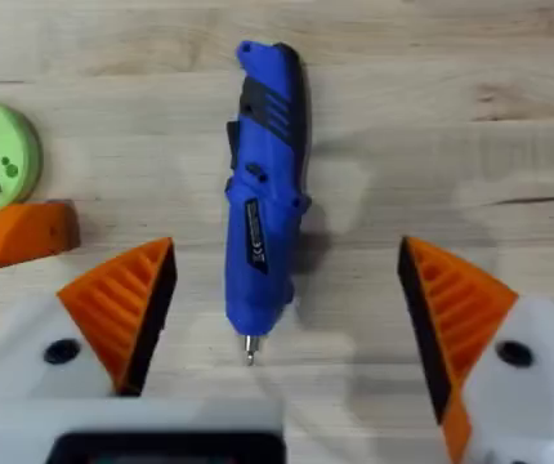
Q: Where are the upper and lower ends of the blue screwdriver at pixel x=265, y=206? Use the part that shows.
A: x=281, y=44 and x=249, y=365
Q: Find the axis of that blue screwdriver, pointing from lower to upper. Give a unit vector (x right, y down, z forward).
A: [0.10, -0.99, -0.03]
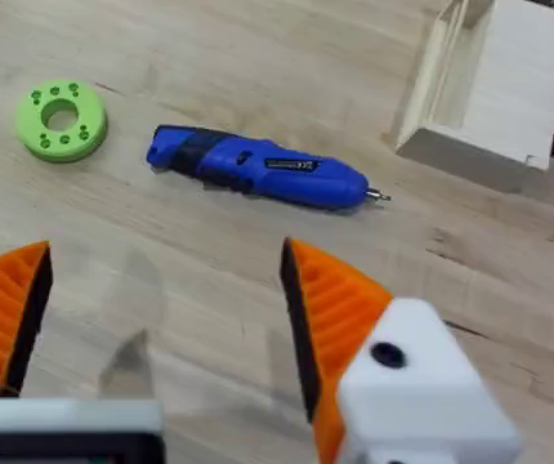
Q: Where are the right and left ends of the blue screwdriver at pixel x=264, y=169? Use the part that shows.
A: x=389, y=200 and x=150, y=140
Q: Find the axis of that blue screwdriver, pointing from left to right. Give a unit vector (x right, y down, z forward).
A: [0.96, 0.27, 0.10]
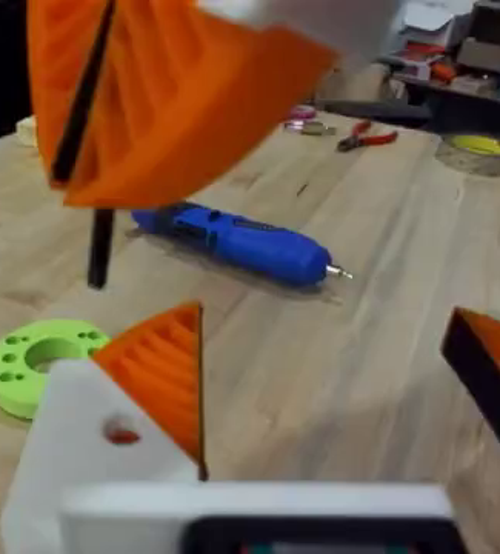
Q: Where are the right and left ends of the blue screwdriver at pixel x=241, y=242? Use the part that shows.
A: x=351, y=278 and x=134, y=206
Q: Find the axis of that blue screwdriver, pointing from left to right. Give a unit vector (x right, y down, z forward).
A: [0.88, 0.32, -0.35]
